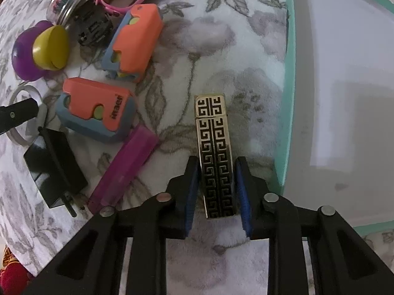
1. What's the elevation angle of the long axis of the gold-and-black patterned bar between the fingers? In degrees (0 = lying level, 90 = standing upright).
1°.
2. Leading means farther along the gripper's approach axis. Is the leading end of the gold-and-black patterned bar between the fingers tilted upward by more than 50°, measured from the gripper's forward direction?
Yep.
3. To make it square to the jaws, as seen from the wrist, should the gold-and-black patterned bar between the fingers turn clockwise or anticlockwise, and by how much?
Turn it clockwise by 6°.
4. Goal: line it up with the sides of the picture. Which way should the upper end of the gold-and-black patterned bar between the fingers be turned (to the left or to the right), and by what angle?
Turn it right by 5°.
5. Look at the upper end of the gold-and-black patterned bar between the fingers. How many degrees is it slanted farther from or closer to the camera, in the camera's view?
Farther by 2°.
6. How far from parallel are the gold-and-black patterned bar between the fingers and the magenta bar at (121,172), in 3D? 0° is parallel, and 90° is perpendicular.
41°.
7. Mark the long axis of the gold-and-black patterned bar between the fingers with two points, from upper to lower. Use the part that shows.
(208,94) and (220,218)
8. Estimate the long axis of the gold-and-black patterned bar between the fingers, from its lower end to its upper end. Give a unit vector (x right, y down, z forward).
(-0.08, -0.99, 0.08)
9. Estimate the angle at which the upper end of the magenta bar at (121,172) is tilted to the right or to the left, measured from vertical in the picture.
Right by 35°.
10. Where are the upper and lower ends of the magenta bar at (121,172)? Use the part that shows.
(151,131) and (93,214)
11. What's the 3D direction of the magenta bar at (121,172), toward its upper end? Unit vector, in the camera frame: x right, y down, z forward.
(0.59, -0.80, 0.05)
